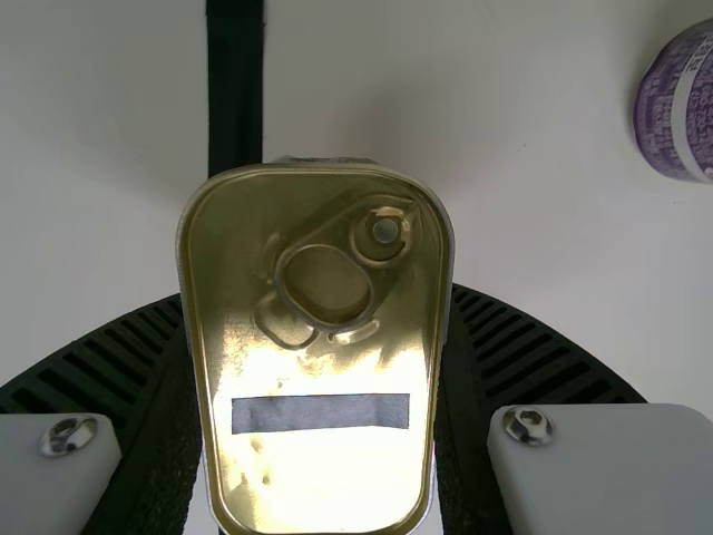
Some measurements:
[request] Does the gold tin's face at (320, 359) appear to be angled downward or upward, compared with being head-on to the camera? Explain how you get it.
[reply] Normal (right, down, forward): x=0.07, y=0.25, z=-0.97
Result: downward
